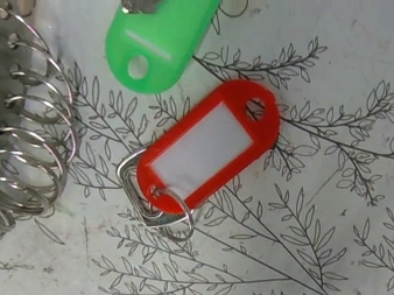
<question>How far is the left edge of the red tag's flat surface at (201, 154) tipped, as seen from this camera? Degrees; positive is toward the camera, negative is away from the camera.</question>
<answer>-13</answer>
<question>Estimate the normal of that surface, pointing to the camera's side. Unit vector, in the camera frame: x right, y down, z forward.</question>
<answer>[-0.23, 0.14, -0.96]</answer>
